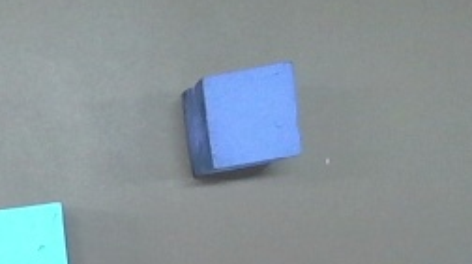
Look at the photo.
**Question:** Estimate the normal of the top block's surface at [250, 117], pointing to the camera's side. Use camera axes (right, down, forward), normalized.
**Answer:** [0.21, -0.07, -0.97]

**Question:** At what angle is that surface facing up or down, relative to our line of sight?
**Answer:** 5° up.

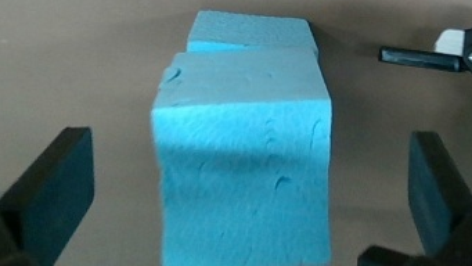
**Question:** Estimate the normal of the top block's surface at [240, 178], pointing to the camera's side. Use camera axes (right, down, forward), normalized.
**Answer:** [-0.01, 0.45, -0.89]

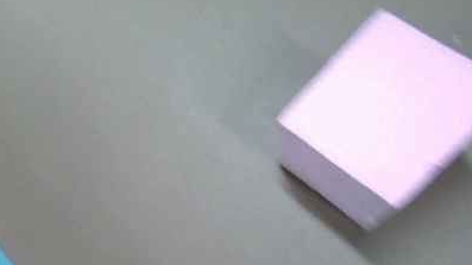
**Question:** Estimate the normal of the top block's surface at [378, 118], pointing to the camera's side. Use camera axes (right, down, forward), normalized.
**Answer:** [-0.12, -0.33, -0.94]

